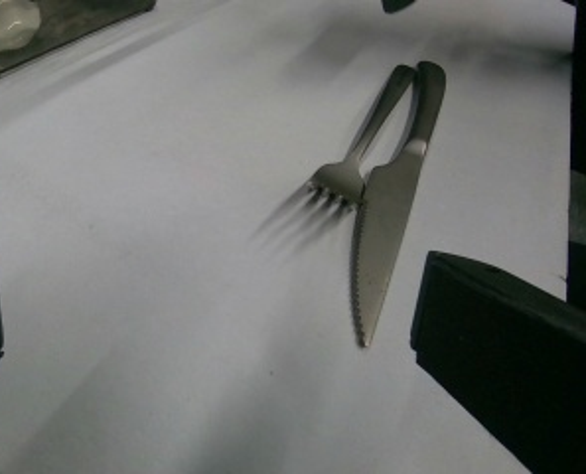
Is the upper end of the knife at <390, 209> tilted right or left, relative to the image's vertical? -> right
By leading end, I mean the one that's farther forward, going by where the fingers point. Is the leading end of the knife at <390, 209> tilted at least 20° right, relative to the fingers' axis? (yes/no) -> yes
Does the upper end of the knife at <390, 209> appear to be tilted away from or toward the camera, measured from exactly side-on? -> away
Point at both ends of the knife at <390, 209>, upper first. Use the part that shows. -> <439, 63> and <346, 340>
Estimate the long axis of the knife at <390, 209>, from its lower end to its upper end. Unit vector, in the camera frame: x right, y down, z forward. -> x=0.33, y=-0.64, z=0.69
